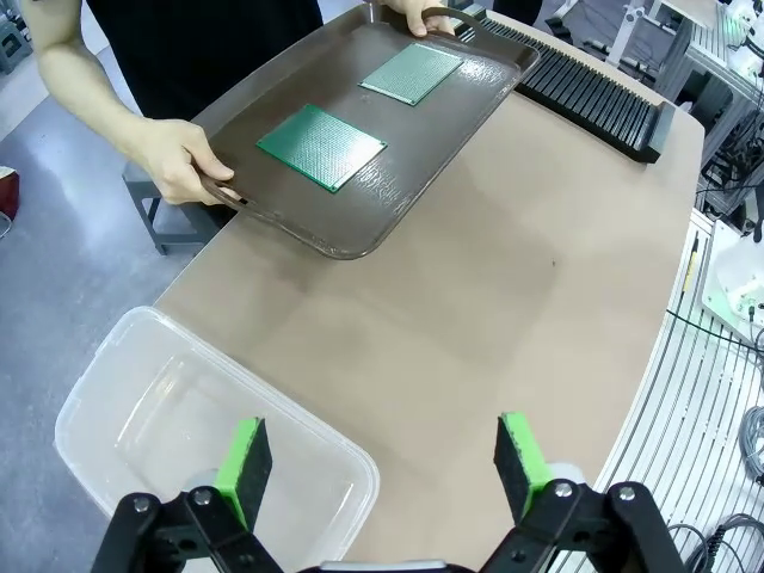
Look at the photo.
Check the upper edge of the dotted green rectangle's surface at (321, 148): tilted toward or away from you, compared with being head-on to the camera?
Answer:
away
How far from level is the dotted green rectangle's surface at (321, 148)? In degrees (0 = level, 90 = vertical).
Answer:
5 deg
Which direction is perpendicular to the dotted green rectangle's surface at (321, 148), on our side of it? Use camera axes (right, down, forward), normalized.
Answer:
x=-0.06, y=-0.47, z=-0.88
